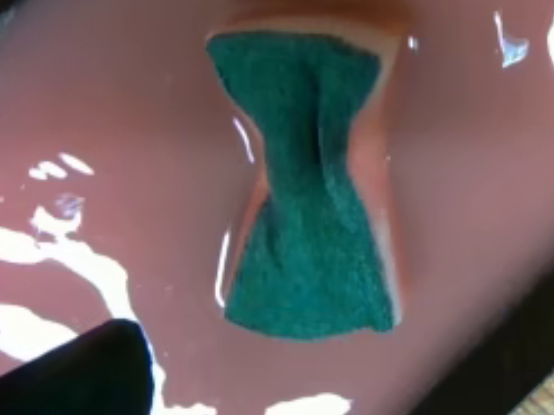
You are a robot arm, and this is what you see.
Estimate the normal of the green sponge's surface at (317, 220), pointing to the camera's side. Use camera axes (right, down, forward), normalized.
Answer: [-0.12, 0.36, -0.93]
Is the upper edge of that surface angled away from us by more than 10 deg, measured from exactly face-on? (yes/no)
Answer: No
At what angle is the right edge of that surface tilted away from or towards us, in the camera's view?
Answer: 4 deg towards
